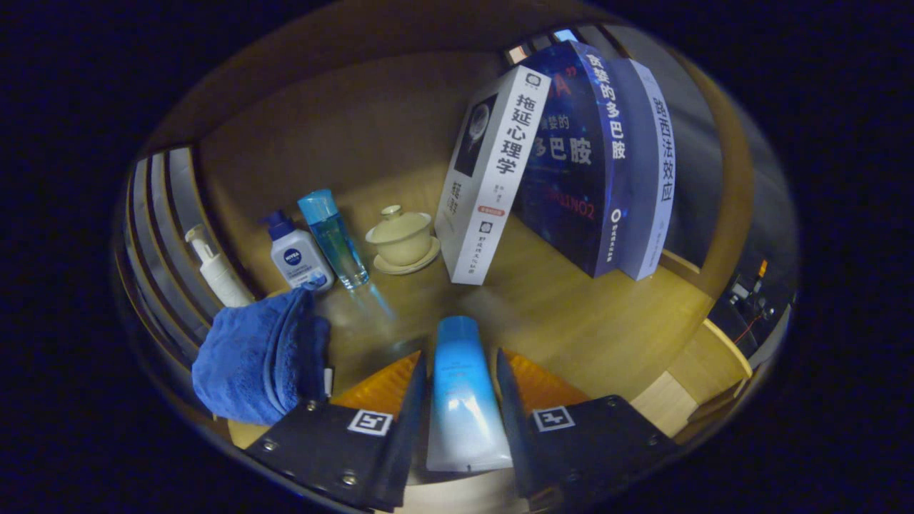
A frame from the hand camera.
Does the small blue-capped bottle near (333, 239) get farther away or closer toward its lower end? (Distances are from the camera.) Farther away
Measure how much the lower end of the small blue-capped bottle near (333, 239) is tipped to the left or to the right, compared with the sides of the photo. To the right by 26°
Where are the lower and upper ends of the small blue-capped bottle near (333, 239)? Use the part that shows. (358, 286) and (313, 191)
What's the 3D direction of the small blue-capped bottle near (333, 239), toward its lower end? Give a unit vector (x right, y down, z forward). (0.15, 0.82, 0.55)
